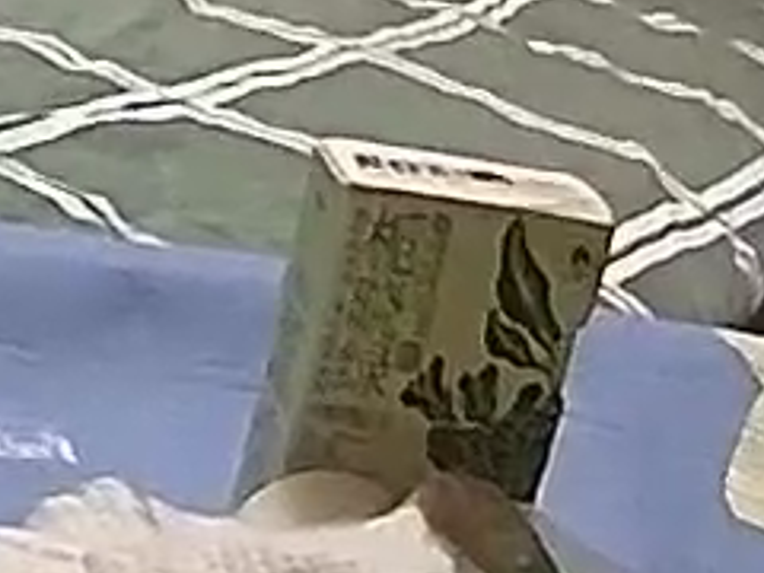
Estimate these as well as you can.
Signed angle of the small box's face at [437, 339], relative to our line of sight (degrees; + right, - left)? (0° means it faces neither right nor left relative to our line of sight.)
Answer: 19
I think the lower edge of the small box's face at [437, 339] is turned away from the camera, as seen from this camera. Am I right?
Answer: Yes.
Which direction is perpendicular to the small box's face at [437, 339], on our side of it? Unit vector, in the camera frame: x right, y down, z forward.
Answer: [0.28, 0.36, -0.89]
